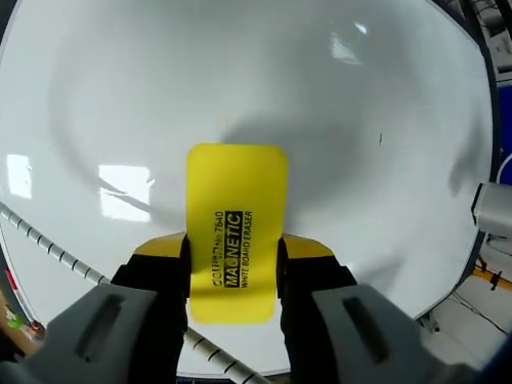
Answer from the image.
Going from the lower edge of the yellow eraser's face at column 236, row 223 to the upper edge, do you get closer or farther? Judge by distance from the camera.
closer
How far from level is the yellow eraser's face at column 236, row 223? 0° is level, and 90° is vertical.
7 degrees
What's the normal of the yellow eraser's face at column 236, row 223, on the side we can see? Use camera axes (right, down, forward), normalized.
x=0.14, y=0.12, z=-0.98
